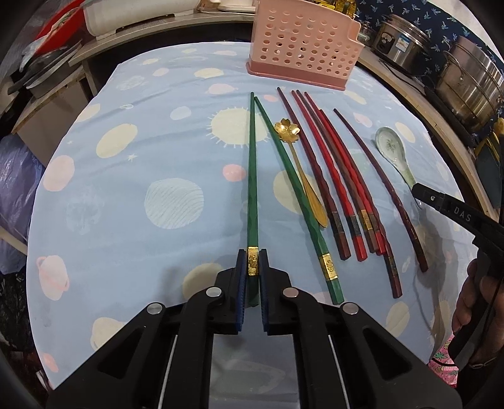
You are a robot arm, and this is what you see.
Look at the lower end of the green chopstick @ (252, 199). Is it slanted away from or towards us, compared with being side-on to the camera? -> towards
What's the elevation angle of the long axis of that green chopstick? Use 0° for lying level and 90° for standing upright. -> 2 degrees
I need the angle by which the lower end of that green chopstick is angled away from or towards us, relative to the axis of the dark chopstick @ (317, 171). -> 3 degrees towards
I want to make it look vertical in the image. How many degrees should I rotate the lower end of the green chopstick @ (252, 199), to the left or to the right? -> 0 degrees
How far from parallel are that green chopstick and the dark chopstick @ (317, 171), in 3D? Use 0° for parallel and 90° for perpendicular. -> 9 degrees
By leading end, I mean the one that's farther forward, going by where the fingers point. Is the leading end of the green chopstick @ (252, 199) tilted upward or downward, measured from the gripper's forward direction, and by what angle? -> 45 degrees up
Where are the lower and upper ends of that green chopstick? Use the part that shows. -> (253, 306) and (252, 92)
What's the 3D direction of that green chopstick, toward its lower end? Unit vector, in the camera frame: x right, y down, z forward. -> x=0.00, y=0.87, z=-0.50
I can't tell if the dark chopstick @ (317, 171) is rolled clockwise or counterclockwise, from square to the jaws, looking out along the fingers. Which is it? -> CCW
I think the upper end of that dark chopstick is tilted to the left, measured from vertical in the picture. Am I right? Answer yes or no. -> yes
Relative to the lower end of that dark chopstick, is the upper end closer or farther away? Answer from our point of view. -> farther away
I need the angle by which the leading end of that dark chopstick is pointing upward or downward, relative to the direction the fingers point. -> 47 degrees up
